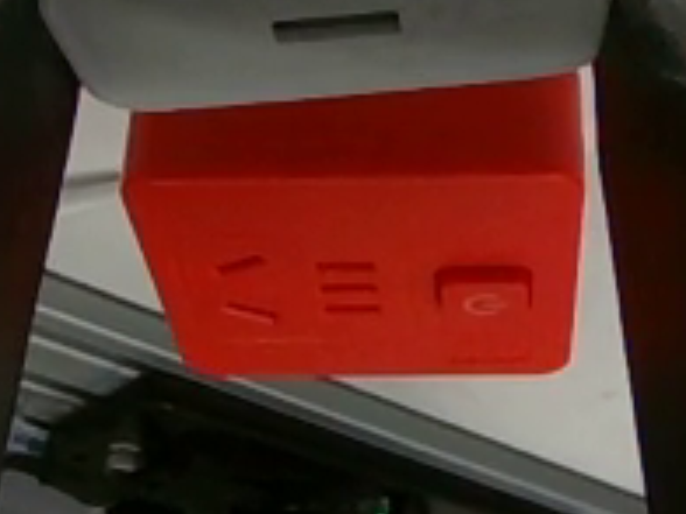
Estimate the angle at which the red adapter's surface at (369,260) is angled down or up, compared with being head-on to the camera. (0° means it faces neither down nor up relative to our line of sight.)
Down by 61°
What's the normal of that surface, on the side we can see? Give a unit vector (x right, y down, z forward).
(-0.04, 0.88, -0.48)
